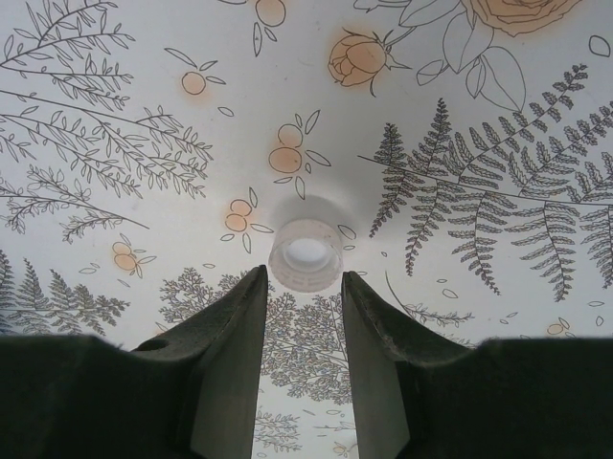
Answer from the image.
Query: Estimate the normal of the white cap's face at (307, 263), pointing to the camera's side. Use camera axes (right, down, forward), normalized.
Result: (-0.08, 0.37, -0.93)
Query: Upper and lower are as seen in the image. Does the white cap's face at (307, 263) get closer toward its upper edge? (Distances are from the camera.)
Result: yes
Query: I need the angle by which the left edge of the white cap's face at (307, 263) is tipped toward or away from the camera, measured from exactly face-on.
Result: away from the camera by 5 deg
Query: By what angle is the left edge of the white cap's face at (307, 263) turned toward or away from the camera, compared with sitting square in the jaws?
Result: away from the camera by 4 deg
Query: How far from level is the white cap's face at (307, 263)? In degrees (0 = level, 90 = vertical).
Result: 10 deg
